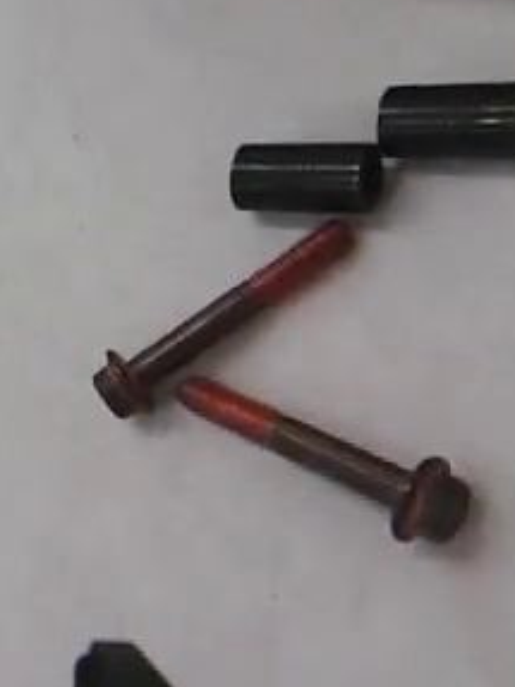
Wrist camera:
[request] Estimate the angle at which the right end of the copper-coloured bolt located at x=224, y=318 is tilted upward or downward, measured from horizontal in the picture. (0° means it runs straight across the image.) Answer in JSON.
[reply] {"direction": "up", "degrees": 35}
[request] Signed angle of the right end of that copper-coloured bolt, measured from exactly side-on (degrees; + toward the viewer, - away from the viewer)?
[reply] 5
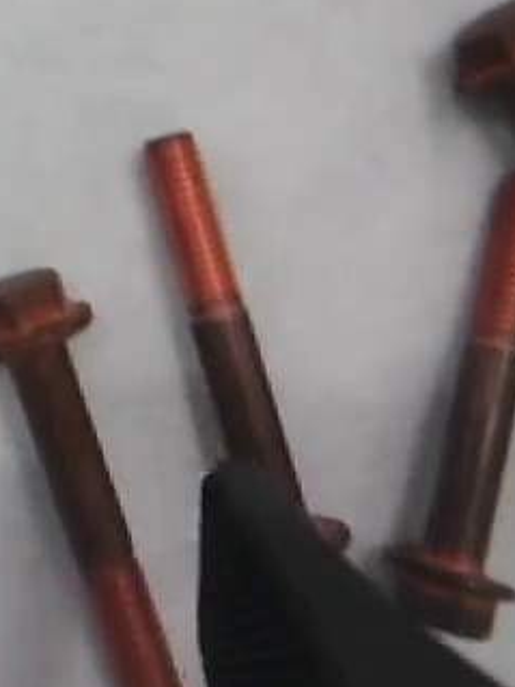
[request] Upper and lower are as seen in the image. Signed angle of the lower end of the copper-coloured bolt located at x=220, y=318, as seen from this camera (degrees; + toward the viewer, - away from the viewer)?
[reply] -6
